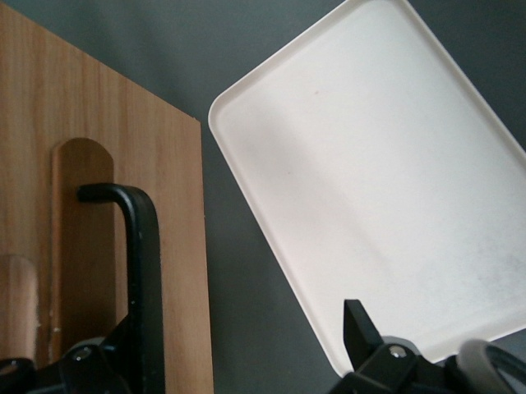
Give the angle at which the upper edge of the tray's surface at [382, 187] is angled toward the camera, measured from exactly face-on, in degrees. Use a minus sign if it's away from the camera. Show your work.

Normal (right, down, forward): (-0.34, -0.05, -0.94)
Result: -5

